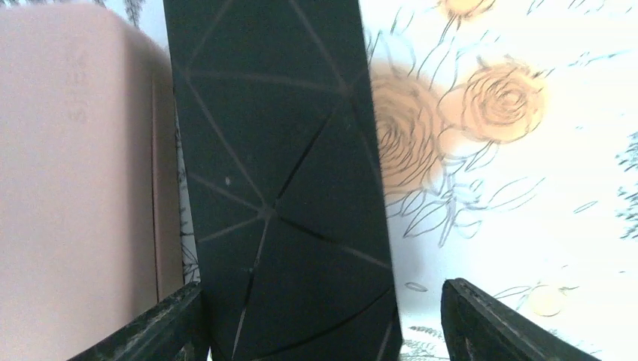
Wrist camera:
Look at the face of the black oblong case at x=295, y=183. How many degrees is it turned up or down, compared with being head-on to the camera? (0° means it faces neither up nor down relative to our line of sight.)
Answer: 3 deg down
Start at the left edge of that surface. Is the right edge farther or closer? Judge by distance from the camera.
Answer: closer
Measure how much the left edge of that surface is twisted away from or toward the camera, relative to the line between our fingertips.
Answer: 5 deg away
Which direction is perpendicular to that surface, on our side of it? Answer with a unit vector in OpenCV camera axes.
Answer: (-0.11, 0.05, -0.99)
